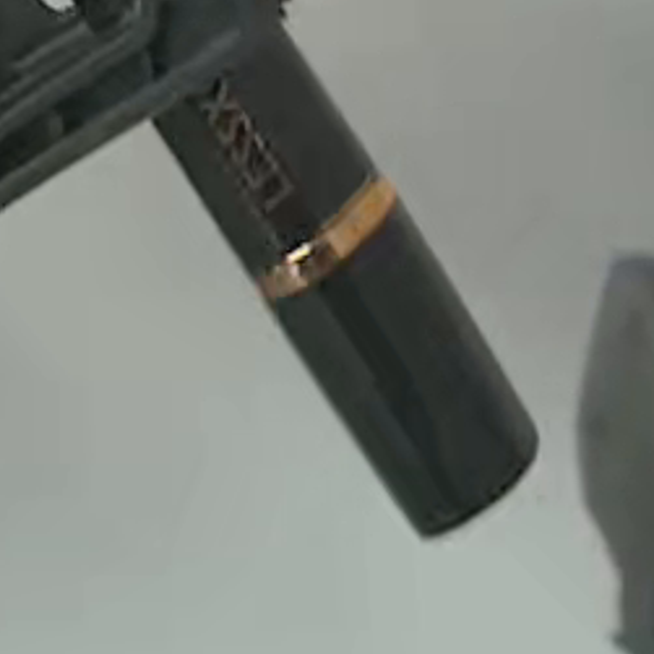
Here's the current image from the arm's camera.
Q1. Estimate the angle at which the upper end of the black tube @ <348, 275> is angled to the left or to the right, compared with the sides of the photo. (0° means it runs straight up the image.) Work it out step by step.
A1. Ends: upper <222, 69>; lower <489, 505>
Result: left by 31 degrees

